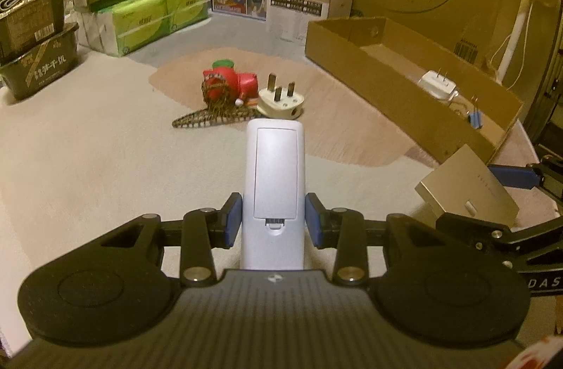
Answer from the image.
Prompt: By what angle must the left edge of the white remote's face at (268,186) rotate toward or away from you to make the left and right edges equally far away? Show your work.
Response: Normal (right, down, forward): x=0.05, y=-0.06, z=-1.00
Result: 0°

